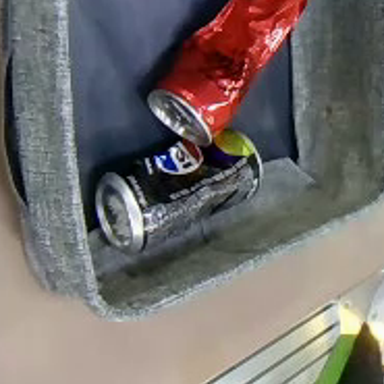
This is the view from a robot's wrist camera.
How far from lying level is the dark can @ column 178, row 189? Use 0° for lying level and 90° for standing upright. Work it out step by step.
Ends: right column 259, row 158; left column 98, row 220
Axis, left to right (right, down, forward): x=0.75, y=-0.29, z=0.59
Up: x=0.64, y=0.18, z=-0.75
Result: 1 deg.

